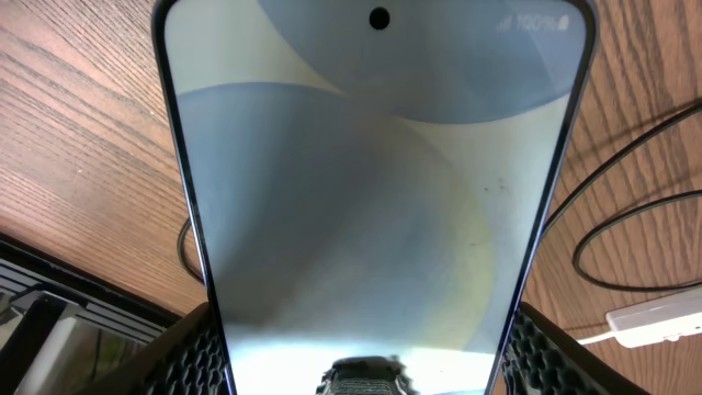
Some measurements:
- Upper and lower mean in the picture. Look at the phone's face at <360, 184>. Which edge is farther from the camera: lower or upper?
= lower
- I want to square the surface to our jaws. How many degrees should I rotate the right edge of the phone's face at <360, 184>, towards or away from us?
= turn it 1° away from us
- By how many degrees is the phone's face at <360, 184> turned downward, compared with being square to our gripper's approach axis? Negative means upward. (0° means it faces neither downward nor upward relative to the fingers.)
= 1
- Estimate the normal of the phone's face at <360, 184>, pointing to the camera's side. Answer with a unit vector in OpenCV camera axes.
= (-0.02, 0.45, -0.89)
